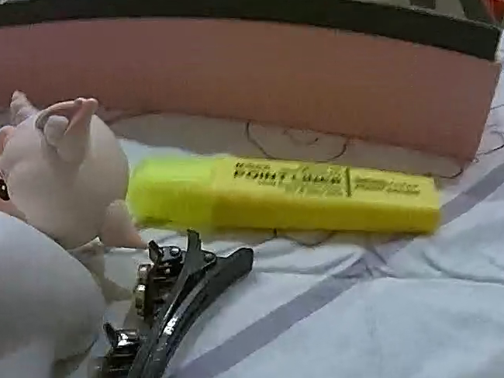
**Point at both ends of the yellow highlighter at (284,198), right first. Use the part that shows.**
(440,209) and (127,193)

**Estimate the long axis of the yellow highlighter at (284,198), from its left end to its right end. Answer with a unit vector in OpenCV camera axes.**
x=1.00, y=0.04, z=-0.08

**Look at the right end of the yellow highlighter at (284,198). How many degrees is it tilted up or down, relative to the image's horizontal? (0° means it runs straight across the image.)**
3 degrees down

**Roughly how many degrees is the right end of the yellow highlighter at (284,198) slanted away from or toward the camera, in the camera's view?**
1 degree toward the camera

